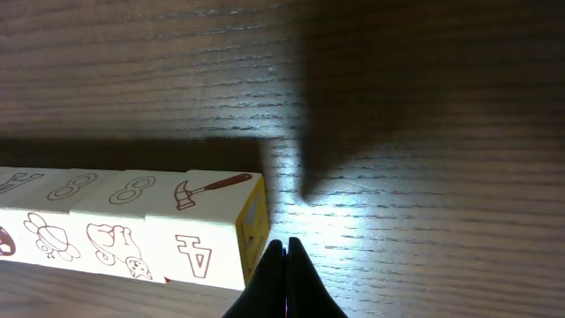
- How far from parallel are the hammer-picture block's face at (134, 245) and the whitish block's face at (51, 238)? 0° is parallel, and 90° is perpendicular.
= 1°
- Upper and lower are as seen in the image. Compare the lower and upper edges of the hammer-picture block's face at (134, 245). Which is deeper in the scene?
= Lower
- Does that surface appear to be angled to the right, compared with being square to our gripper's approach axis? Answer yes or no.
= No
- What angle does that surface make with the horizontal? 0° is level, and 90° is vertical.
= 3°
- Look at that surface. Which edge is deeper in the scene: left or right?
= Left
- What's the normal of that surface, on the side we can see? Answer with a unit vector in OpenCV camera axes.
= (-0.19, 0.40, -0.90)
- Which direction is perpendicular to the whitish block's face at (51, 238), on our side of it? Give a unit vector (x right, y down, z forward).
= (-0.20, 0.40, -0.89)
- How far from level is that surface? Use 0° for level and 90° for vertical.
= 3°
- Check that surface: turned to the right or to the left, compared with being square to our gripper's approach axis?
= Left
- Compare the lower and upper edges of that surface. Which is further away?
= Lower
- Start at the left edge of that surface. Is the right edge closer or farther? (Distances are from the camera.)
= Closer
